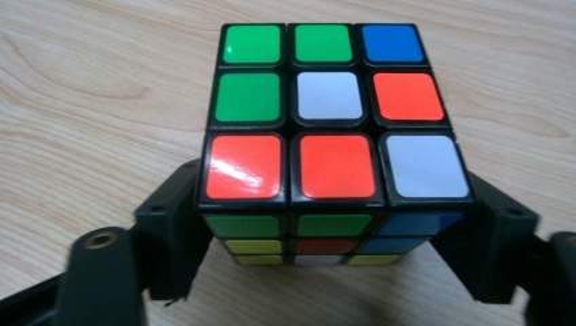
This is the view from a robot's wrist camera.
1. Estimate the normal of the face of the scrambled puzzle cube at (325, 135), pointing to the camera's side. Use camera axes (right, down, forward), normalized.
(0.01, -0.44, -0.90)
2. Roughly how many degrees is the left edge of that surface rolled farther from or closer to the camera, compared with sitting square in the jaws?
0°
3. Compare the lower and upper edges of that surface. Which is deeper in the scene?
upper
